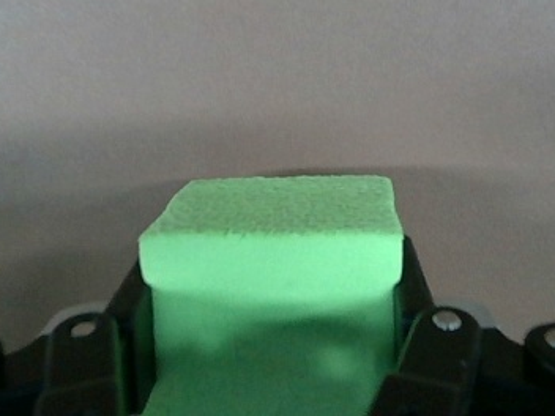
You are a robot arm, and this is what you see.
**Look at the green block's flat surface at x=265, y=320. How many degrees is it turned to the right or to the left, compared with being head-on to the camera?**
Left by 8°

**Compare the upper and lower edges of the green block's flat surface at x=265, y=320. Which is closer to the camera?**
Upper

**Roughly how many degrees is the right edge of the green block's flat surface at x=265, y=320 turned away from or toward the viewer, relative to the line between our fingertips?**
Toward by 3°

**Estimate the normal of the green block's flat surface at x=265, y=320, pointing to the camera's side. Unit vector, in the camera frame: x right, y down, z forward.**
x=-0.11, y=0.28, z=-0.95

